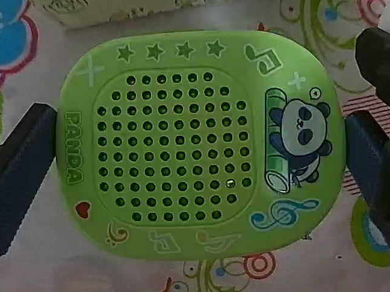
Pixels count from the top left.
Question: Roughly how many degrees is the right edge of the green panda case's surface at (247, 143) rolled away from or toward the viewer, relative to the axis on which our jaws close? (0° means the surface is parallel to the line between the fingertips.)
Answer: 1 degree toward

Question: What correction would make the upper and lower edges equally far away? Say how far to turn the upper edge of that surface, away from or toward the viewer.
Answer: 0 degrees

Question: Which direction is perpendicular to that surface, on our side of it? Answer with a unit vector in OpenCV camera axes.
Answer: [-0.02, 0.01, -1.00]

